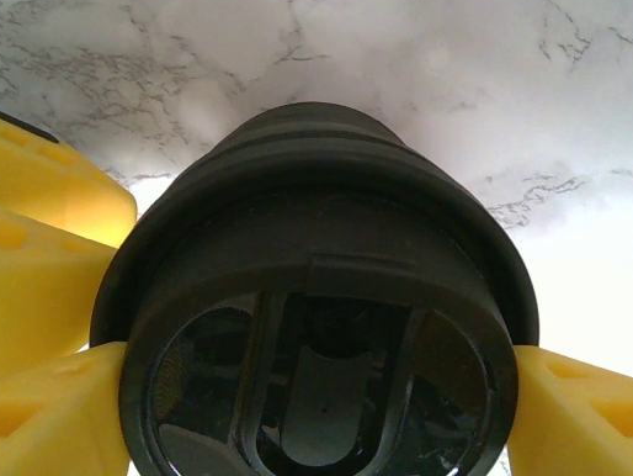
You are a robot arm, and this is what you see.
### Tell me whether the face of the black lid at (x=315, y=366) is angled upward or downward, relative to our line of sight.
Downward.

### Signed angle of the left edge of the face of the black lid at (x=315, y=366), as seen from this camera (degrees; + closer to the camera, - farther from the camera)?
1

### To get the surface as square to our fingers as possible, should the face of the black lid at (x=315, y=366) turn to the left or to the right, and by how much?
Turn it 2° to the left.

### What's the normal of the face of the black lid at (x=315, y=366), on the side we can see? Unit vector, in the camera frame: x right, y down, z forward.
x=0.02, y=0.46, z=-0.89

